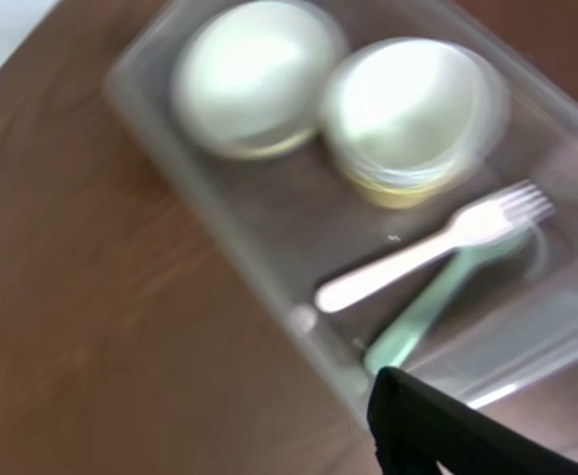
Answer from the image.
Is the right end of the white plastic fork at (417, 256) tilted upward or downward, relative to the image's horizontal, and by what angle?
Up by 27°.
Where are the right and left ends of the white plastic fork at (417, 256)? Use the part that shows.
(543, 193) and (316, 307)
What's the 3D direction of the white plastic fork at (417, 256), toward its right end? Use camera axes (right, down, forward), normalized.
[0.86, -0.51, -0.07]
